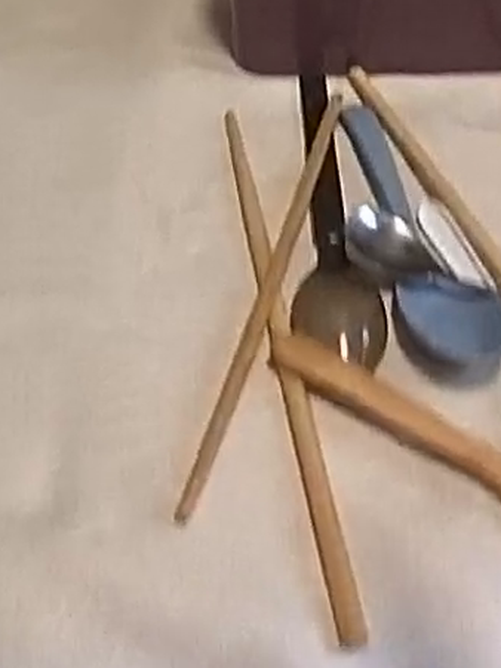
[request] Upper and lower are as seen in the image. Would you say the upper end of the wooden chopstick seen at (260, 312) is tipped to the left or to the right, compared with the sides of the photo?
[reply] To the right
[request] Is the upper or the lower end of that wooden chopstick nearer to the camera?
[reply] The lower end
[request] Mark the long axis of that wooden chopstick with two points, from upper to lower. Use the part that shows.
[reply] (336, 98) and (177, 522)
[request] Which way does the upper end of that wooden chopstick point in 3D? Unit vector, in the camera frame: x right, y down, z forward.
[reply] (0.28, -0.78, 0.56)
